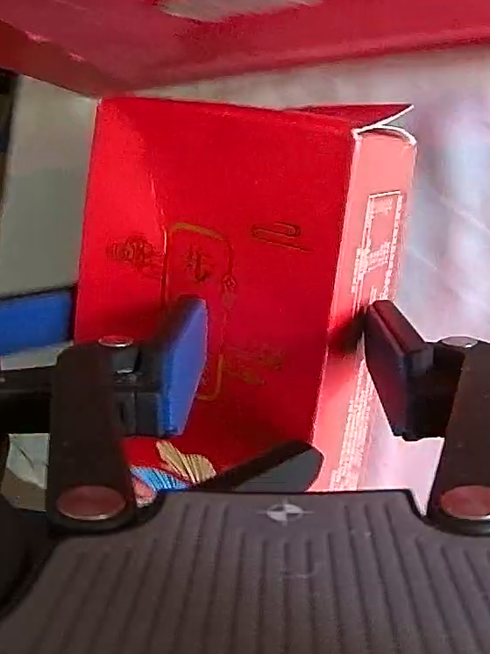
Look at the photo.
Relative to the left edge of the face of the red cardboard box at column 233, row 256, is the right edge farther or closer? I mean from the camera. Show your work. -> Normal (right, down, forward): (-0.50, 0.20, -0.84)
Result: closer
